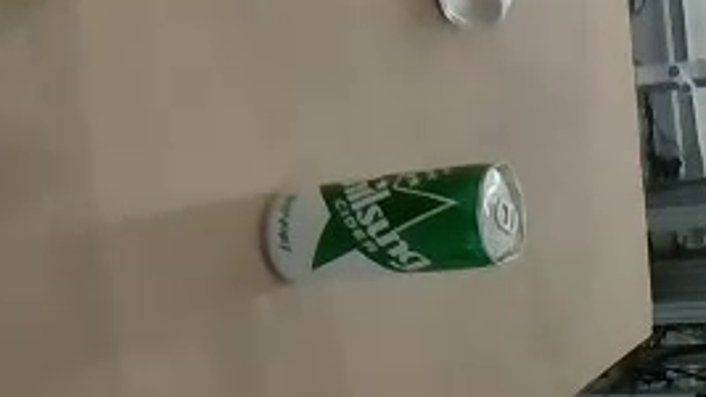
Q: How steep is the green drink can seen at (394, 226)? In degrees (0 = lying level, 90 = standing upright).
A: 89°
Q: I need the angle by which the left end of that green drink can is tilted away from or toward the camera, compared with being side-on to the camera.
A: away from the camera by 32°
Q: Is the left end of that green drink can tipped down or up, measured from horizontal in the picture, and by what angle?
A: down by 6°
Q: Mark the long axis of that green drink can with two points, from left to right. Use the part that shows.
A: (264, 243) and (524, 213)
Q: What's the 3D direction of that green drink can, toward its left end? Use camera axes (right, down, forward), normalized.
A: [-0.82, 0.10, 0.56]
